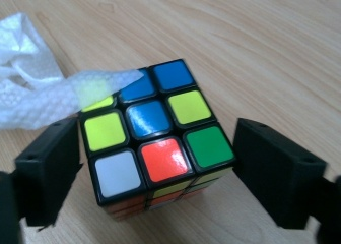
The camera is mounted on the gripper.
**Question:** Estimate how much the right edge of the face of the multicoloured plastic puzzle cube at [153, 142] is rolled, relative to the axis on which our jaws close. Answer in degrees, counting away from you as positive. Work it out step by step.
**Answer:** Normal (right, down, forward): (0.20, -0.41, -0.89)
Line between the fingertips: (0.99, 0.01, 0.17)
Result: 2

